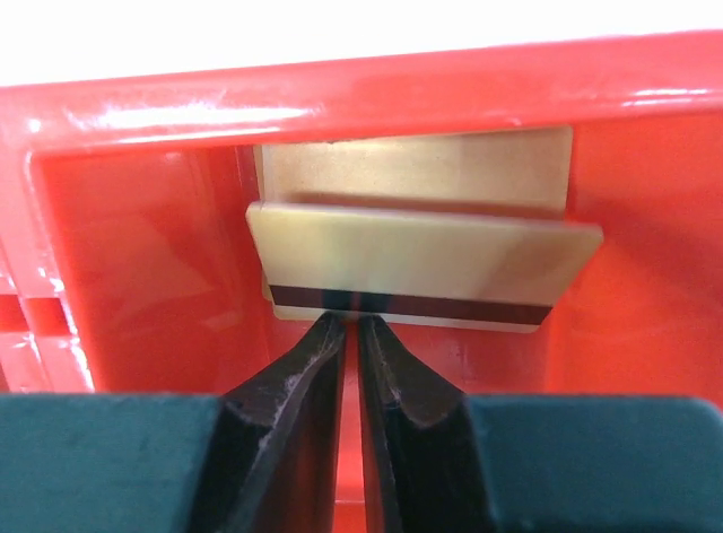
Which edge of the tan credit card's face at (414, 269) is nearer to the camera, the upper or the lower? the upper edge
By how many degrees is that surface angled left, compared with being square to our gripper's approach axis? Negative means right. 5
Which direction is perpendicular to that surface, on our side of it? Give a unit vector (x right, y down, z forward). x=-0.09, y=0.68, z=-0.73
